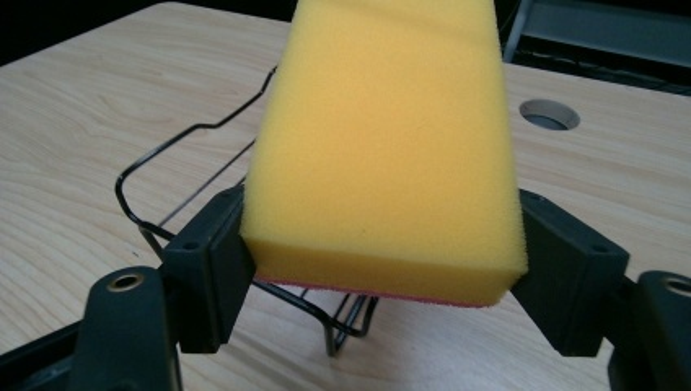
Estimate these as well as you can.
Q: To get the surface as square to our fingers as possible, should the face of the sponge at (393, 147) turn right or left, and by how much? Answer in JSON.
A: {"turn": "left", "degrees": 4}
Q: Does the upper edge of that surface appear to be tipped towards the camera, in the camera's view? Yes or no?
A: No
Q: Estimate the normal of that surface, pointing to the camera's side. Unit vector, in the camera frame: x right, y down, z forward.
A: (0.06, -0.43, -0.90)
